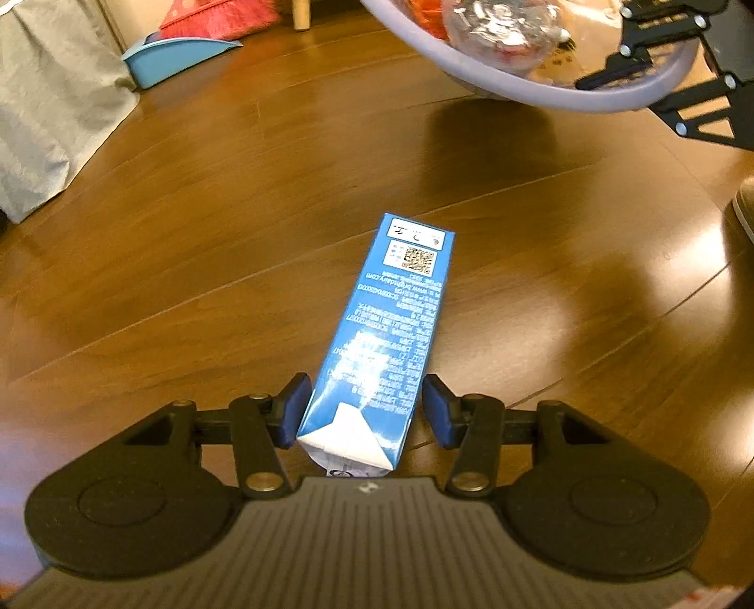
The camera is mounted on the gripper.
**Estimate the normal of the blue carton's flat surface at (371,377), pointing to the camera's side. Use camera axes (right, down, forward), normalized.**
x=0.02, y=-0.54, z=-0.84

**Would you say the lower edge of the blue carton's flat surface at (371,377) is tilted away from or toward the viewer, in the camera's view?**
Toward

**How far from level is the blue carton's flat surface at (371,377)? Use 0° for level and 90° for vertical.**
9 deg

